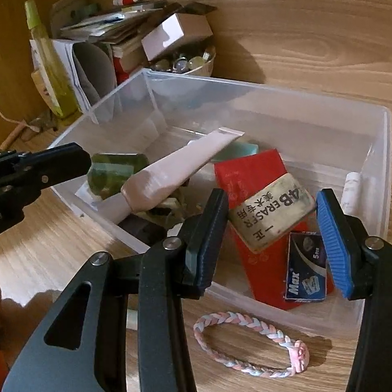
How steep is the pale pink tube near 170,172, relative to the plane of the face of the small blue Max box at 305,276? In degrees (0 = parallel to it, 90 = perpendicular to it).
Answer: 11 deg
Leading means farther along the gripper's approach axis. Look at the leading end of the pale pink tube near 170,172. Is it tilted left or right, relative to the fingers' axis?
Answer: right
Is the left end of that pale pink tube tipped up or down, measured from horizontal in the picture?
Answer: down
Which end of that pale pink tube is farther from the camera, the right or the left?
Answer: the right end
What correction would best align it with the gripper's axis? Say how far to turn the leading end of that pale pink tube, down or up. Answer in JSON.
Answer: {"turn": "down", "degrees": 20}
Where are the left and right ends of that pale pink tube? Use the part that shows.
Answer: 103,220 and 239,125
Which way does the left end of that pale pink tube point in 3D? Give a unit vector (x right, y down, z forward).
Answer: x=-0.73, y=0.59, z=-0.34
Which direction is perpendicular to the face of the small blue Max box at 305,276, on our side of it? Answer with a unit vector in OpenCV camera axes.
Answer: x=-0.18, y=-0.41, z=-0.89
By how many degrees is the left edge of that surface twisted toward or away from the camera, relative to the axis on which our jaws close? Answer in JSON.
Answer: {"direction": "toward", "degrees": 4}
